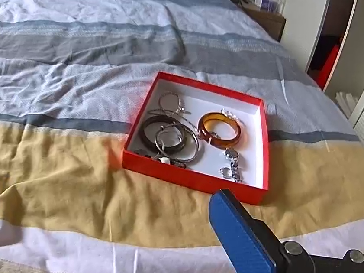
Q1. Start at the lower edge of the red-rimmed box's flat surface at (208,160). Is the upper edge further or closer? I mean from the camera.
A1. Further

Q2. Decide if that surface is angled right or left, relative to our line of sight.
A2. Right

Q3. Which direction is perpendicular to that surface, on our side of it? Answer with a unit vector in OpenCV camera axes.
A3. (0.22, -0.68, -0.69)

